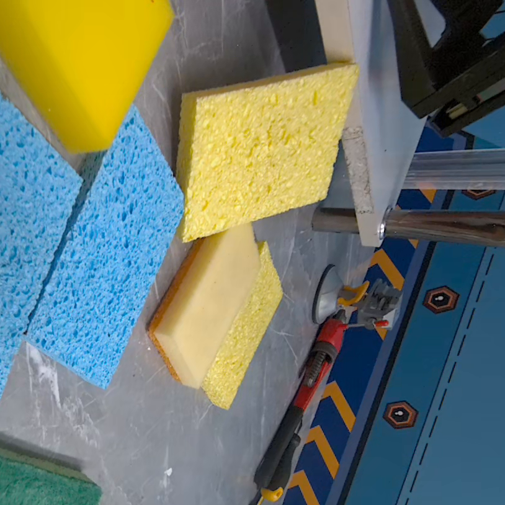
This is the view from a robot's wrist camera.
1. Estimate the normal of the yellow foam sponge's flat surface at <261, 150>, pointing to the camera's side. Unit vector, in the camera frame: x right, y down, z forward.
x=0.69, y=0.39, z=-0.62
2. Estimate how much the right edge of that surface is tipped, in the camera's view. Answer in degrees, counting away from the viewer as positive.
46
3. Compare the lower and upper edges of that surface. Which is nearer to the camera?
upper
